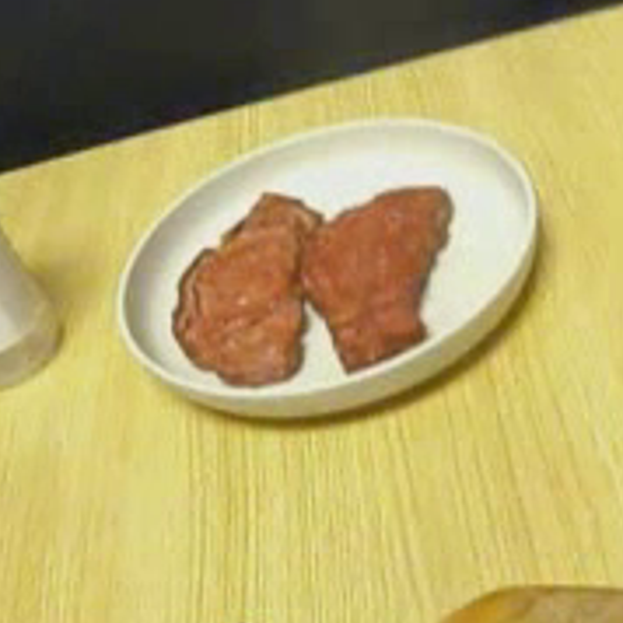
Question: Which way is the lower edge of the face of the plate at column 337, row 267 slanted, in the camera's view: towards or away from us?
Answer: Towards.

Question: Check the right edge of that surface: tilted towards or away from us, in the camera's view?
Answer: Towards.

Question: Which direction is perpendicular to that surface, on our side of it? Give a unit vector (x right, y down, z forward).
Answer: (-0.32, -0.69, -0.65)

